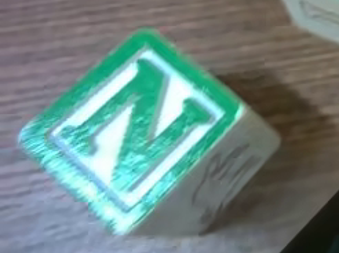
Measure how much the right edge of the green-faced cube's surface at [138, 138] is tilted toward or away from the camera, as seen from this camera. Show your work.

Normal (right, down, forward): [-0.40, -0.21, -0.89]
Result: toward by 27°

